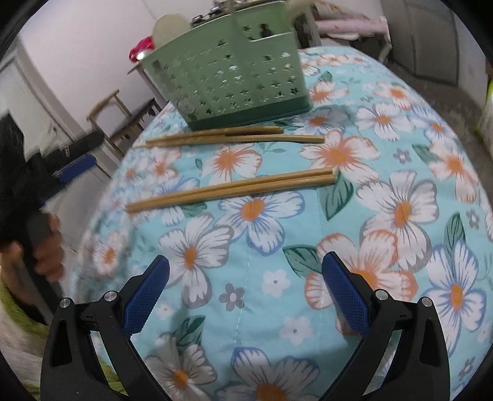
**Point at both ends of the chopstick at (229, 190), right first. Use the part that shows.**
(334, 175) and (125, 209)

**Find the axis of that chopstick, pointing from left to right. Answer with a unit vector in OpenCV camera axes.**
x=0.94, y=-0.13, z=-0.32

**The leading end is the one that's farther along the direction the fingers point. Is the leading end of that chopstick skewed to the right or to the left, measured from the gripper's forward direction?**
Left

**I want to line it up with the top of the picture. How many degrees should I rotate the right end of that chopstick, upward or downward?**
Turn it 9 deg down

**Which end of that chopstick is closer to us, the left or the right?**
Right

